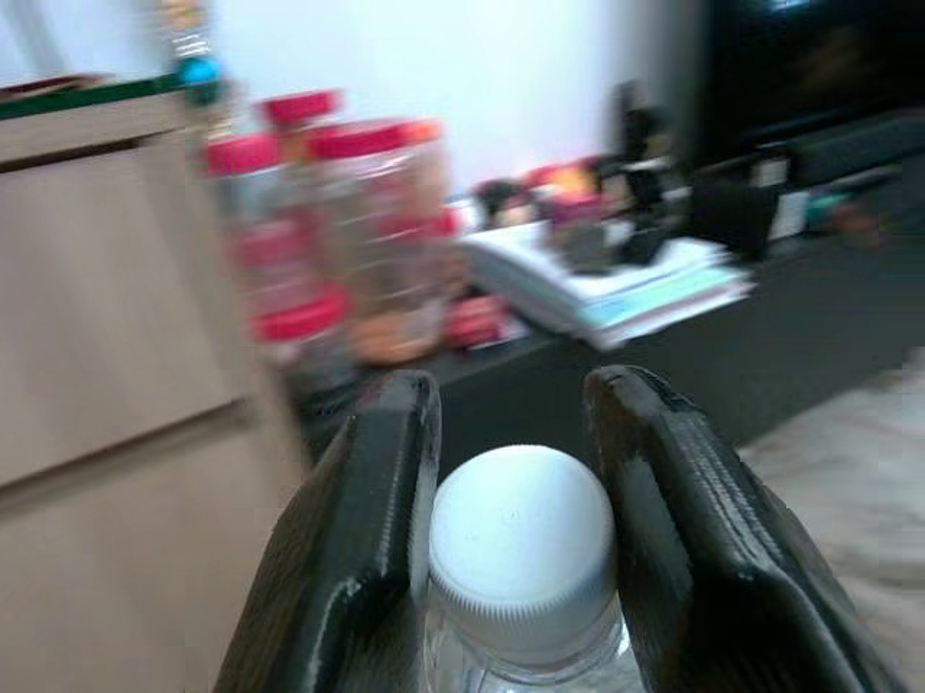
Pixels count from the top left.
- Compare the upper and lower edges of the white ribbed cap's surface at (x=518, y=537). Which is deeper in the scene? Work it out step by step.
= Normal (right, down, forward): (-0.12, -0.76, -0.63)
Result: upper
